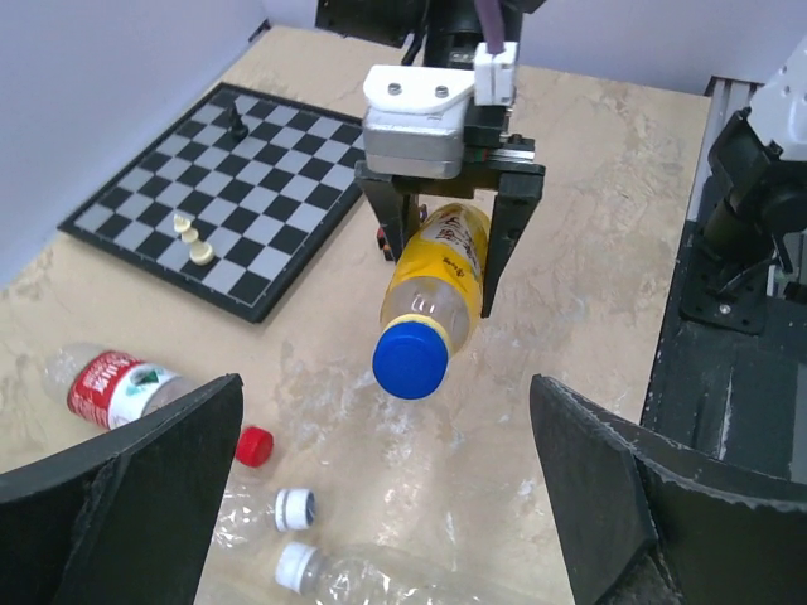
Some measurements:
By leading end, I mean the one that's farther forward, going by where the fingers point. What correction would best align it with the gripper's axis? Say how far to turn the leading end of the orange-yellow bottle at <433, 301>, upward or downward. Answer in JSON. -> {"turn": "up", "degrees": 12}
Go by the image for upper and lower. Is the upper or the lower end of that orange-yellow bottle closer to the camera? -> the lower end
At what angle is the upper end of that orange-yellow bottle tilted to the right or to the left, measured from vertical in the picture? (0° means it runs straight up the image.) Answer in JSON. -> {"direction": "right", "degrees": 18}
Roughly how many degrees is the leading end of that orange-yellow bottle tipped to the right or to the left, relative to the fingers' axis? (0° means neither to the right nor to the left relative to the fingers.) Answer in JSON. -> {"direction": "right", "degrees": 14}
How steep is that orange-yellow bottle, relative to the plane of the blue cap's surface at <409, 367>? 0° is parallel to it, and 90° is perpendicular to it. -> 72 degrees
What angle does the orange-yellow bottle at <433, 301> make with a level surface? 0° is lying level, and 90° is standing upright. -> 22 degrees
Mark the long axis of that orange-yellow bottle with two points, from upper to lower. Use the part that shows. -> <465, 203> and <401, 398>
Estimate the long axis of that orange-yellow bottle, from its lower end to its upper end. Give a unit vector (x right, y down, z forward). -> (0.23, -0.56, 0.79)
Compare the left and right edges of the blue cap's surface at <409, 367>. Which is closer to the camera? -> the right edge
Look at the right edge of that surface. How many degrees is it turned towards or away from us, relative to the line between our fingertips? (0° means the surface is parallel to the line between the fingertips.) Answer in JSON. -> {"direction": "towards", "degrees": 9}
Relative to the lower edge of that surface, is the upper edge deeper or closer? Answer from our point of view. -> closer
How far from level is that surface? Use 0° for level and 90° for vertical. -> 50 degrees
